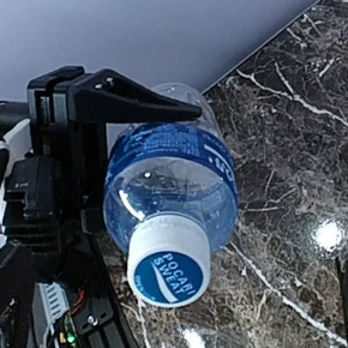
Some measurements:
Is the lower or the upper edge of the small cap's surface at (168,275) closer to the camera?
Upper.
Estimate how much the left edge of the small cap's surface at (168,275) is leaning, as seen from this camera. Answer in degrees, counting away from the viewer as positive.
5
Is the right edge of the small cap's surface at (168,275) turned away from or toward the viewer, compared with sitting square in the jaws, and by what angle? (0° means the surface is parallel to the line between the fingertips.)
1 degree toward.
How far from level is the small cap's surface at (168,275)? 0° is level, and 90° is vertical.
60 degrees.
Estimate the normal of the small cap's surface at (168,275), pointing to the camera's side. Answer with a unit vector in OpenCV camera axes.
x=-0.06, y=0.43, z=-0.90
